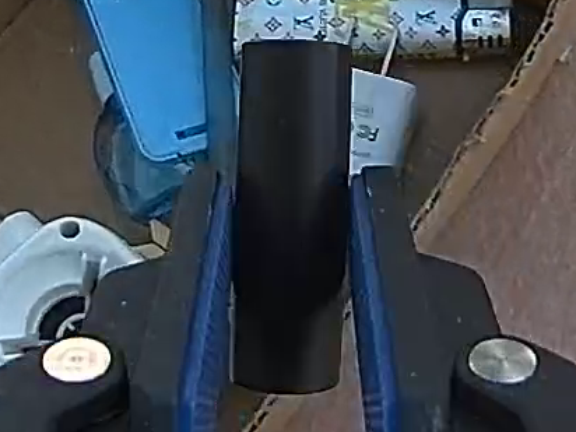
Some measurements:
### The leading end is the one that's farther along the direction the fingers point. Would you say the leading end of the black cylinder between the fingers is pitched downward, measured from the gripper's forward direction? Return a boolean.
false

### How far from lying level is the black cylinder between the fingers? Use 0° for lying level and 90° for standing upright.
12 degrees

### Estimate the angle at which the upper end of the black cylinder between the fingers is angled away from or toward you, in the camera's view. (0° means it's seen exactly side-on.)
3 degrees toward me

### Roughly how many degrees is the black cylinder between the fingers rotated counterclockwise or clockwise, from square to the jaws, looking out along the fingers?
6 degrees clockwise

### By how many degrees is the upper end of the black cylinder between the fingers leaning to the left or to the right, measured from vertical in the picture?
5 degrees to the right

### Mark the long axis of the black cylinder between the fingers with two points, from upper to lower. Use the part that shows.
(308, 39) and (275, 394)

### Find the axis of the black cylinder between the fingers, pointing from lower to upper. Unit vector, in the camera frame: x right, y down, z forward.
[0.09, -0.99, -0.04]

